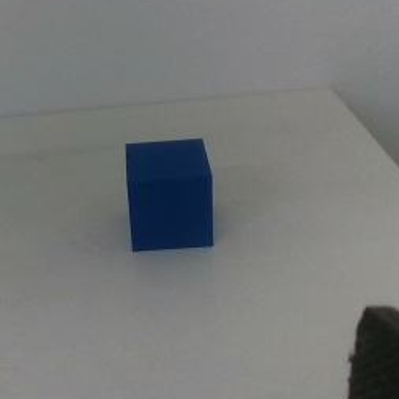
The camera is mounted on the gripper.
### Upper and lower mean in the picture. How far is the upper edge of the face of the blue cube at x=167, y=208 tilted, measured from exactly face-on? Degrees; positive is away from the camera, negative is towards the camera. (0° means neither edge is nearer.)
-33

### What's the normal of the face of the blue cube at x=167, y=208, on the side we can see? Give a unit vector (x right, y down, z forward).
(0.12, 0.53, -0.84)

